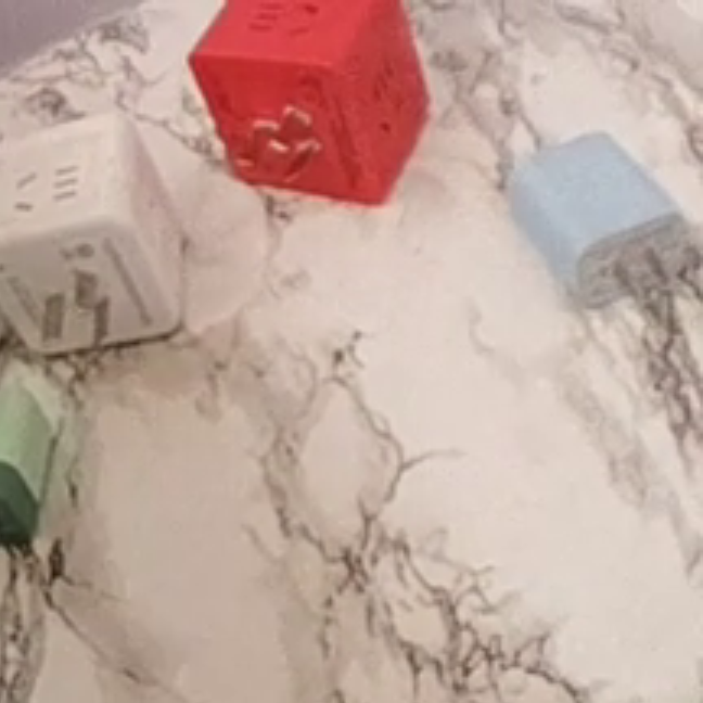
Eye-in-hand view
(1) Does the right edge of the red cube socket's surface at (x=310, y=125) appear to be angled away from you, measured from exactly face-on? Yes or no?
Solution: No.
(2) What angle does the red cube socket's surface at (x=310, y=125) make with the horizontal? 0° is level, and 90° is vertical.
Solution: 89°.
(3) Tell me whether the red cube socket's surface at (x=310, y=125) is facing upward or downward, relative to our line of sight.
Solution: Downward.
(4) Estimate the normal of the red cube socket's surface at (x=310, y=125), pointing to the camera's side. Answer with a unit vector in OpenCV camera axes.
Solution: [-0.42, 0.70, -0.58]
